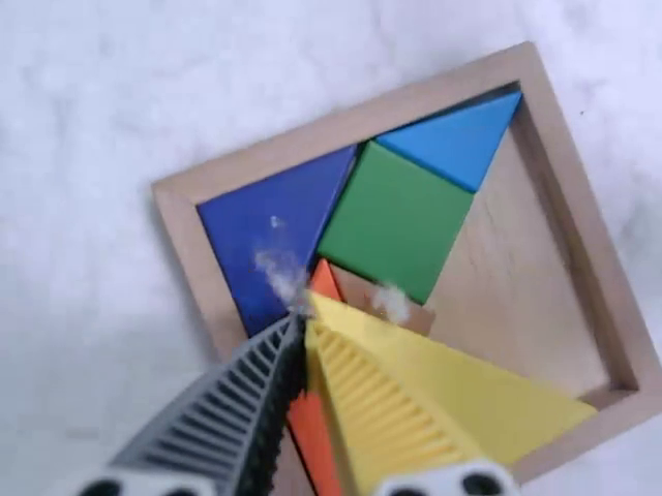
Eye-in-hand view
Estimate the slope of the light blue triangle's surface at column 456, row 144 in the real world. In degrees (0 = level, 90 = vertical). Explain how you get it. Normal (right, down, forward): x=0.13, y=-0.10, z=-0.99
Up: x=0.12, y=-0.06, z=-0.99
Result: 2 degrees
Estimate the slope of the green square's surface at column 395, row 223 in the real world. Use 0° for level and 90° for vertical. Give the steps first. Normal (right, down, forward): x=0.11, y=-0.04, z=-0.99
Up: x=0.12, y=-0.06, z=-0.99
Result: 2 degrees
